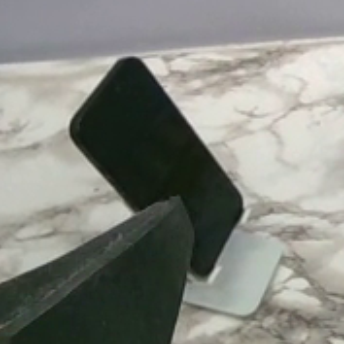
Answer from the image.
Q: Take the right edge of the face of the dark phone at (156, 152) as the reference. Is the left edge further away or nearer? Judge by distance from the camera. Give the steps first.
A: Normal (right, down, forward): x=0.70, y=-0.02, z=-0.71
Result: nearer
